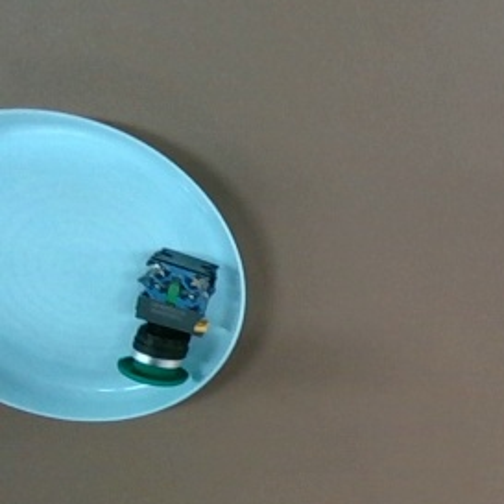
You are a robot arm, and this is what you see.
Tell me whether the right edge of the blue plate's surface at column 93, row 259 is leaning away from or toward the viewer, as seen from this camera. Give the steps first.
Normal (right, down, forward): [-0.20, 0.21, -0.96]
Result: toward the viewer
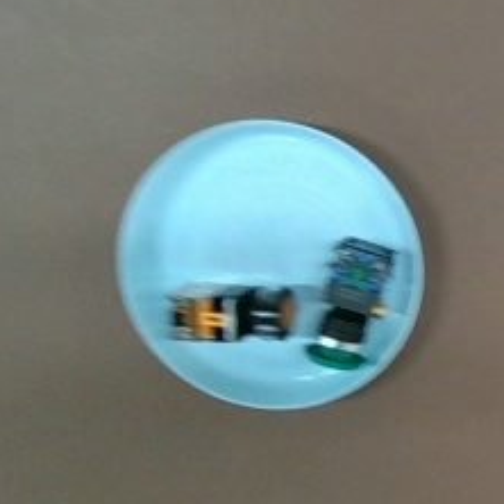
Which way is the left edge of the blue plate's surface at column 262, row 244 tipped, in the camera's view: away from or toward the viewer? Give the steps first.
Normal (right, down, forward): [-0.34, 0.16, -0.93]
Result: away from the viewer
